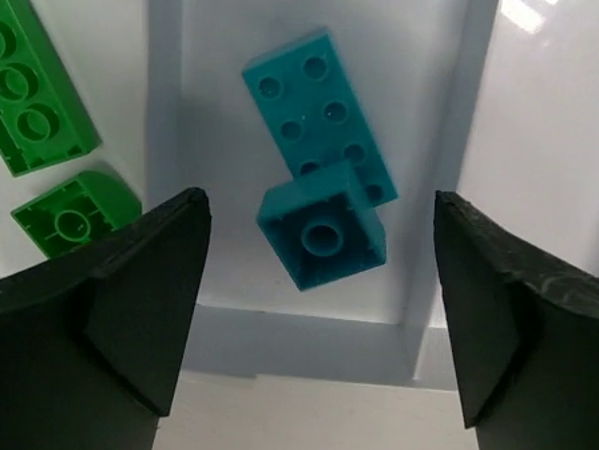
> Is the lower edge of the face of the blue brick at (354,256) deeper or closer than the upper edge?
deeper
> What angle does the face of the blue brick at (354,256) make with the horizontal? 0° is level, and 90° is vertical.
2 deg
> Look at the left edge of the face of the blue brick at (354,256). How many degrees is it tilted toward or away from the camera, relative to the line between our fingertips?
0 deg
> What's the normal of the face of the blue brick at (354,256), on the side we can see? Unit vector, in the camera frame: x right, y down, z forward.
(-0.07, 0.53, -0.84)
